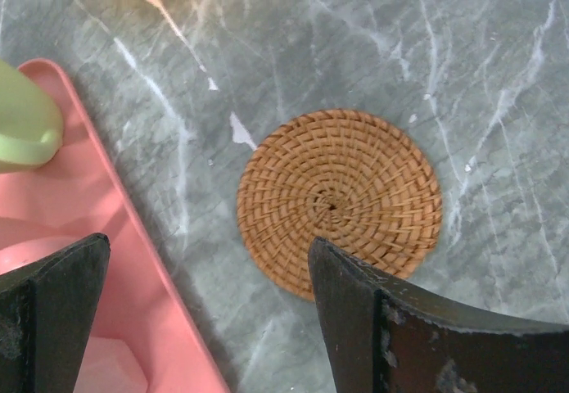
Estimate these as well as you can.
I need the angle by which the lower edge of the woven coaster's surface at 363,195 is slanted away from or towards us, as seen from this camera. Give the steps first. Normal (right, down, forward): x=-0.16, y=-0.07, z=-0.99
Result: 4 degrees towards
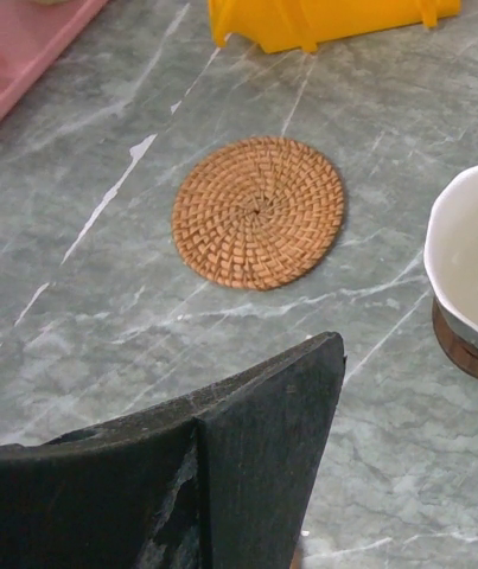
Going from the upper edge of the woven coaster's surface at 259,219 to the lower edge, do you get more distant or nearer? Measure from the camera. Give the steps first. Normal (right, down, forward): x=-0.39, y=-0.30, z=-0.87
Result: nearer
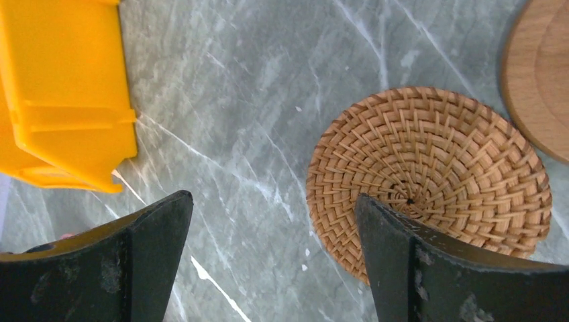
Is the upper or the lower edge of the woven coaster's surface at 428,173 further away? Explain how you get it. Normal (right, down, forward): x=-0.46, y=0.15, z=-0.88
Result: lower
